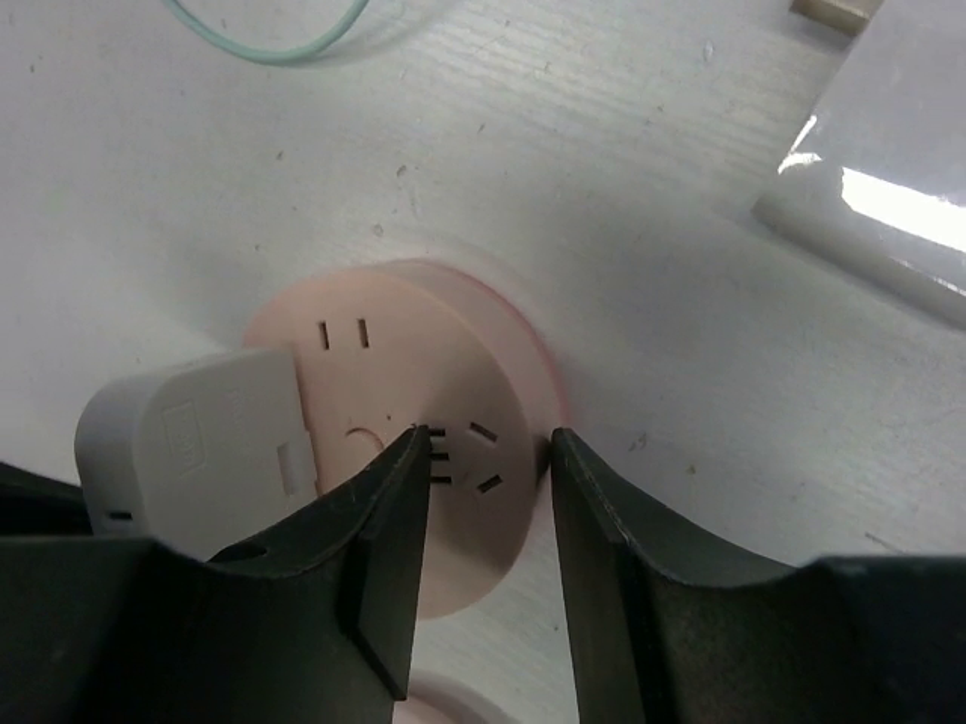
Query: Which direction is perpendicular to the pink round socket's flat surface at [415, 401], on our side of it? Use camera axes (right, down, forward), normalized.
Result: [-0.40, 0.21, -0.89]
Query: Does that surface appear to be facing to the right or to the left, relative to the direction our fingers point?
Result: left
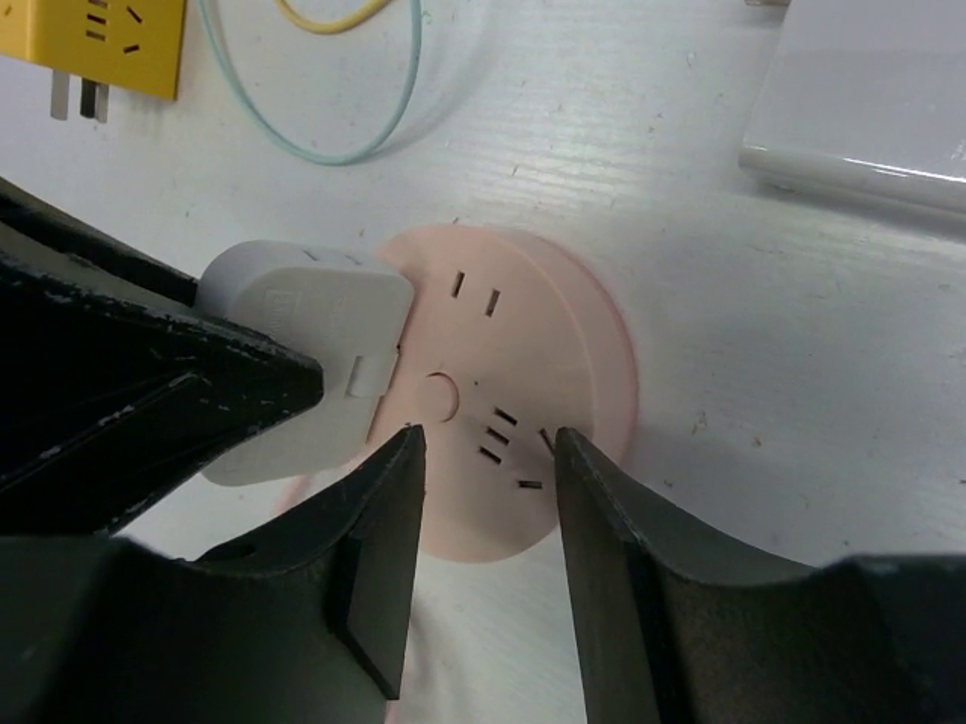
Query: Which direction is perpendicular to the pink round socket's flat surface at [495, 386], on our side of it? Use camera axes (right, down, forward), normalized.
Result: [-0.57, 0.11, -0.82]
